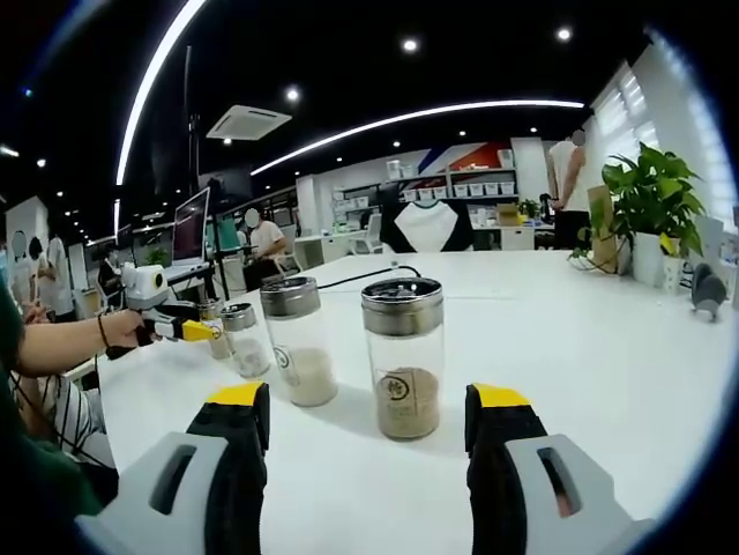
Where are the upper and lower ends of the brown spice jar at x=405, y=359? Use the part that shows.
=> x=399, y=277 and x=408, y=440
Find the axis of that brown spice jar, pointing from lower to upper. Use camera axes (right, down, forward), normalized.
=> (-0.11, -0.98, -0.19)
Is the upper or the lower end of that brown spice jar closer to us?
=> The upper end.
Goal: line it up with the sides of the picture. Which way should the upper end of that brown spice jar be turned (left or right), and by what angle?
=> Turn it right by 3 deg.
